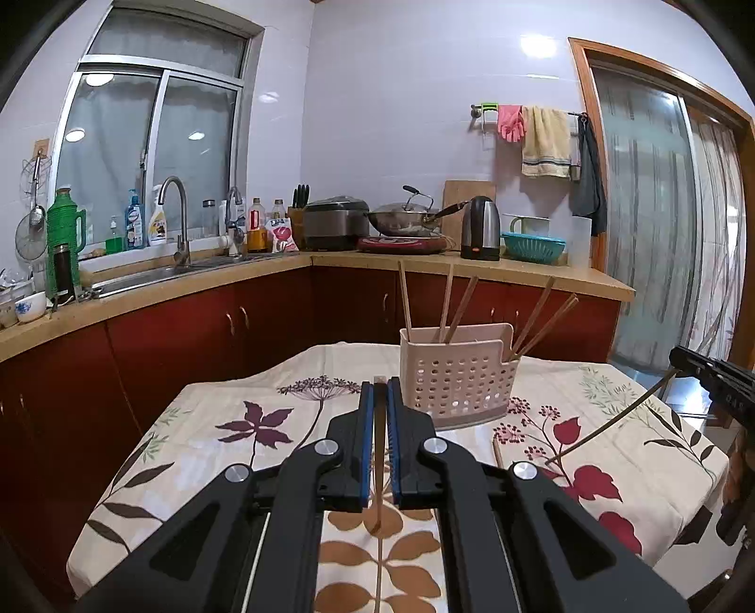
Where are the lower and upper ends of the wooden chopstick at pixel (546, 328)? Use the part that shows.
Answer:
(514, 361) and (576, 295)
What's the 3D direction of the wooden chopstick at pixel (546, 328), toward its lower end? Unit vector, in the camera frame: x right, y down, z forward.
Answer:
[-0.48, 0.72, 0.49]
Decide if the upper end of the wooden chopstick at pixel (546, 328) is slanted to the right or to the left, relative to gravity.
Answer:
Right
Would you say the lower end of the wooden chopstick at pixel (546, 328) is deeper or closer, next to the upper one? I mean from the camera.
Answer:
Deeper
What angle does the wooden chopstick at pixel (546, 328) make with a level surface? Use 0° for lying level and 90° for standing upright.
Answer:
56°
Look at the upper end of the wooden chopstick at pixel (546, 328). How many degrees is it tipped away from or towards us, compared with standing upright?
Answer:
Away by 3°
